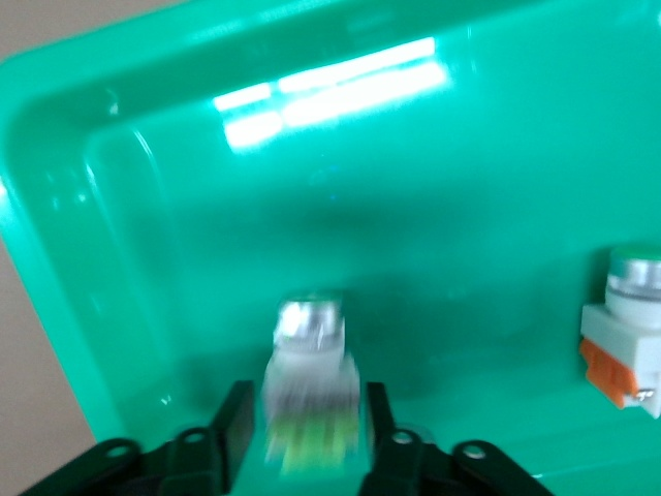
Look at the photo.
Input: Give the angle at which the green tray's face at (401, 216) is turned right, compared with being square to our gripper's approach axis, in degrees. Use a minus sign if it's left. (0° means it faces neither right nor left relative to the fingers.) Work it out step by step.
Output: Normal (right, down, forward): x=-0.02, y=0.22, z=-0.97
Fingers: x=0.01, y=-0.08, z=1.00
Result: -1
